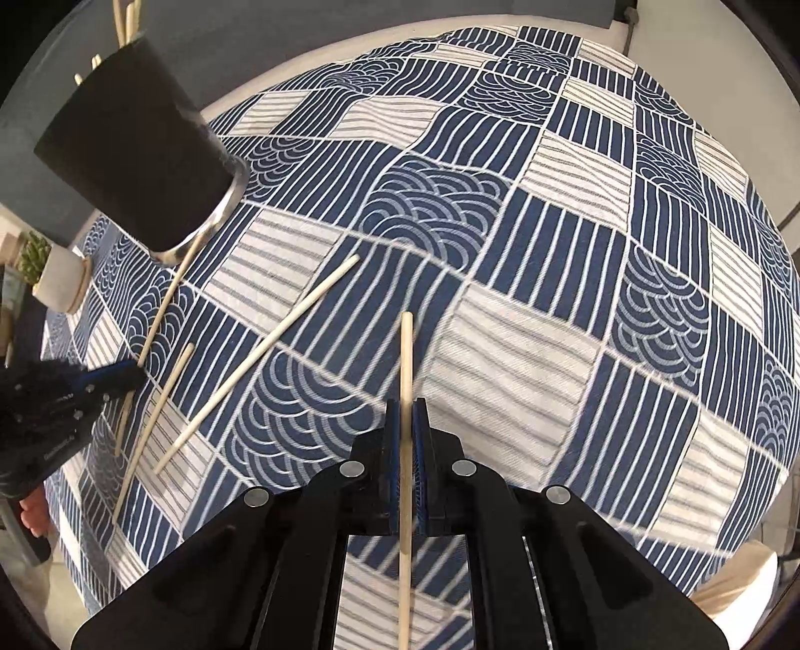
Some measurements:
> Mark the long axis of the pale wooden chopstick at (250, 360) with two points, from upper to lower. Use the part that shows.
(357, 255) and (156, 473)
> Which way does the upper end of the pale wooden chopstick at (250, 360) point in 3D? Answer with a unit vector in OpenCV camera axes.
[0.72, -0.69, 0.11]
